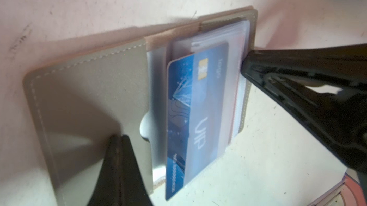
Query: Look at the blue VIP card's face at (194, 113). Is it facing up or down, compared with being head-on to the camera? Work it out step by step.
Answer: Normal (right, down, forward): [0.74, 0.40, -0.54]
Result: Down.
